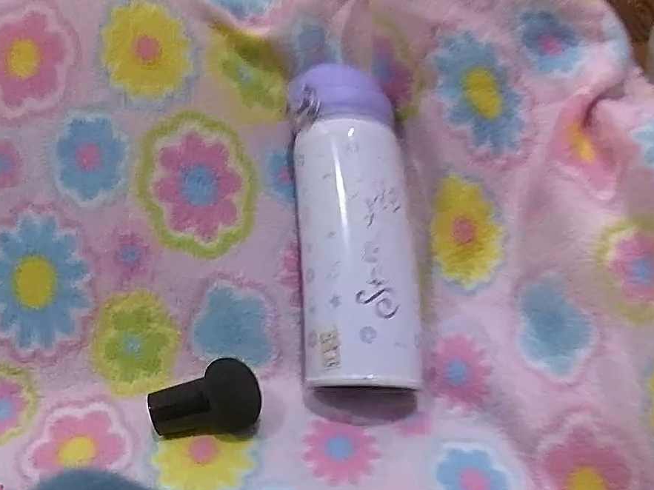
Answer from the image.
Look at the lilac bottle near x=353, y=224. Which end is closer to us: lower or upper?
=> Lower.
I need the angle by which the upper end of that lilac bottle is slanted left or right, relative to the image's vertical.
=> 5° left.
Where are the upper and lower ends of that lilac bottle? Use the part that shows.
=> x=332, y=63 and x=359, y=388
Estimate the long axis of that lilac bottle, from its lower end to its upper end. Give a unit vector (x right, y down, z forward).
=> (-0.03, -0.94, 0.33)
